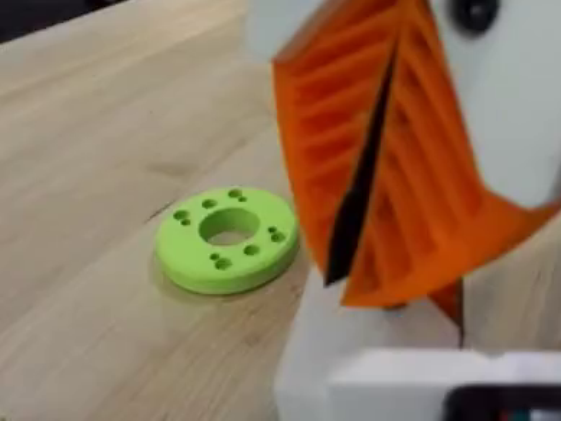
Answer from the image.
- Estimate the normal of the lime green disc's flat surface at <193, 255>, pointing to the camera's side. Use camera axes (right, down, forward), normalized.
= [-0.07, -0.74, -0.66]
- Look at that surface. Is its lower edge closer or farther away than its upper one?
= Closer.
